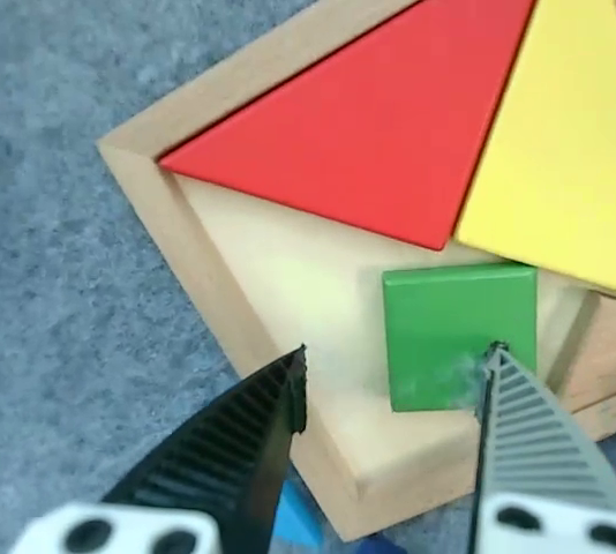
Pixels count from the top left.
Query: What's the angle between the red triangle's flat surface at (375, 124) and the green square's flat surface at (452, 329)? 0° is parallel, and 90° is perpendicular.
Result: 1°
